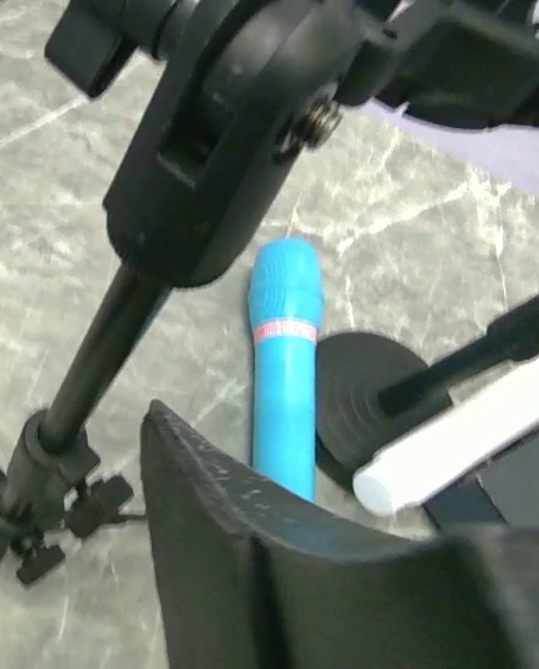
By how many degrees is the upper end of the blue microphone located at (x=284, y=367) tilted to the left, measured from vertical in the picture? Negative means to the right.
-1

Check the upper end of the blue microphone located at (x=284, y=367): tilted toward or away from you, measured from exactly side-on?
away

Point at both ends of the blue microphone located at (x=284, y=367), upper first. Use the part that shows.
(x=285, y=237) and (x=282, y=498)

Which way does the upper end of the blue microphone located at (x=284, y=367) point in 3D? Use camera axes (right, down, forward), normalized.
x=0.02, y=-0.91, z=0.41

